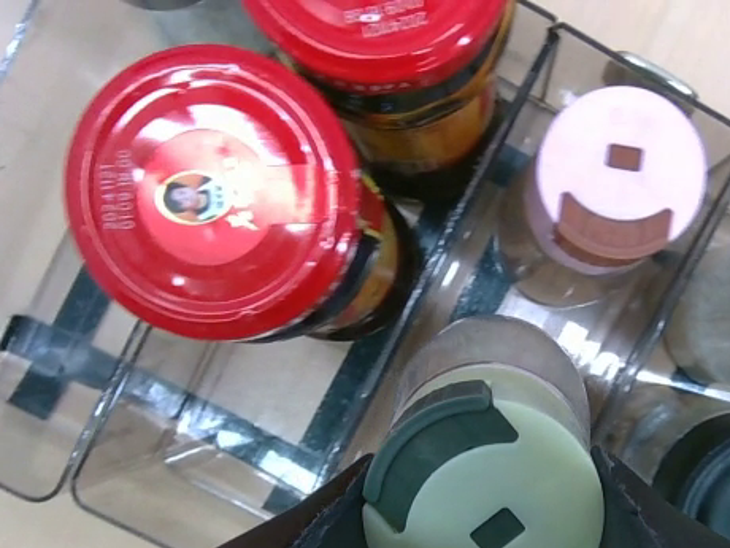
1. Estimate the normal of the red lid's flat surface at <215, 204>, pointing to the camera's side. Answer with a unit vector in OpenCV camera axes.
[-0.19, -0.10, -0.98]
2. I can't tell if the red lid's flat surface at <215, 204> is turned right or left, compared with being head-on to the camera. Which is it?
Left.
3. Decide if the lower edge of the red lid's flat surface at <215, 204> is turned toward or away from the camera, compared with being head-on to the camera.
Toward the camera.
